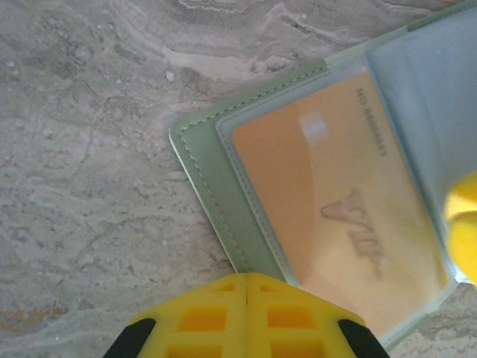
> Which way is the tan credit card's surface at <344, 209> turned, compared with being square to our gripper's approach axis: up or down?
Up
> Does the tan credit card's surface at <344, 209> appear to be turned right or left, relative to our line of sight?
Right
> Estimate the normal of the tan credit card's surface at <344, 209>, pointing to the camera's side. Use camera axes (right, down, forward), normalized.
x=0.26, y=-0.02, z=-0.97
